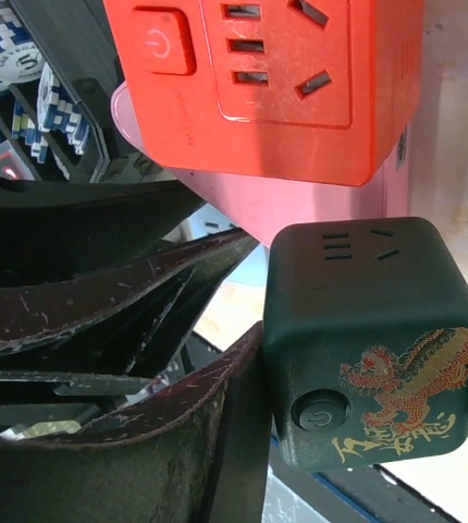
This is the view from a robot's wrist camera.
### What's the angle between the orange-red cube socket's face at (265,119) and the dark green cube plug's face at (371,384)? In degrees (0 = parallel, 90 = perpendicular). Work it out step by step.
Normal (right, down, forward): [-0.43, 0.59, -0.68]
Other normal: [-0.13, 0.46, -0.88]
Result: 22 degrees

